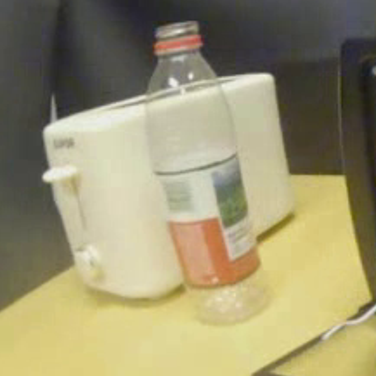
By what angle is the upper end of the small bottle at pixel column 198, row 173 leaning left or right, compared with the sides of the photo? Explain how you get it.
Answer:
Ends: upper column 181, row 23; lower column 236, row 321
Result: 10° left
